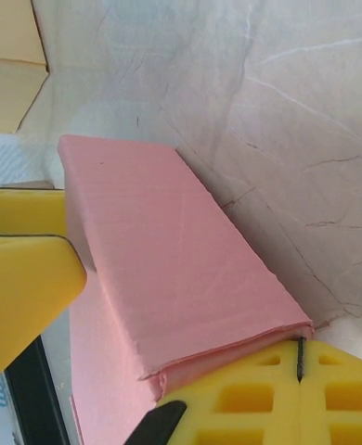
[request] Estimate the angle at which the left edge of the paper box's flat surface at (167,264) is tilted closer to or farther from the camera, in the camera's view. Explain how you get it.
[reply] Normal (right, down, forward): (0.10, -0.82, -0.57)
Result: Closer to the camera by 6 deg
